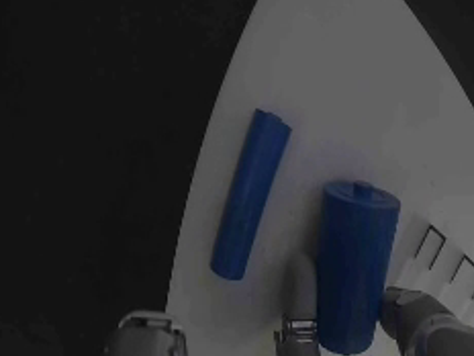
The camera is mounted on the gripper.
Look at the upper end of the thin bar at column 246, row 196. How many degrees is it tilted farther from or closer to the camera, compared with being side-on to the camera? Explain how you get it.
Ends: upper column 274, row 114; lower column 224, row 278
Axis, lower to upper (right, down, forward): x=0.34, y=-0.93, z=-0.10
Result: 8° closer
